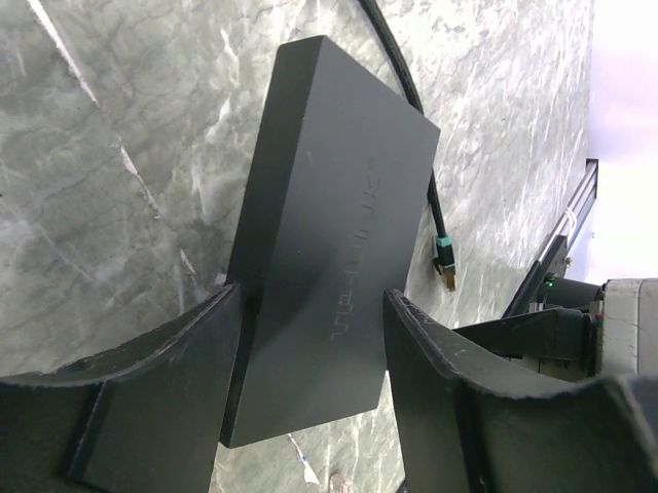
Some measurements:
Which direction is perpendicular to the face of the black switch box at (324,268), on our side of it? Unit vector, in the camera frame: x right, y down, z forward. x=0.70, y=0.18, z=-0.69
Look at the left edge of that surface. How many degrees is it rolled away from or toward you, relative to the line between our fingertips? 45° toward.
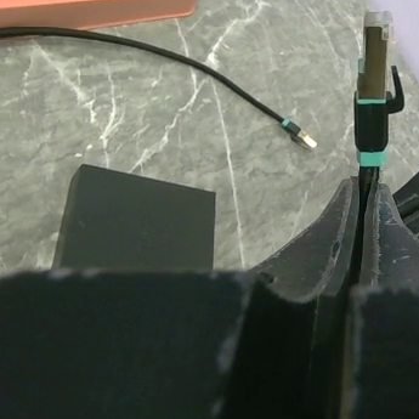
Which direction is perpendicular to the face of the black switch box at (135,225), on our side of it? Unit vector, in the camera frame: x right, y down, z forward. x=0.43, y=-0.39, z=-0.81
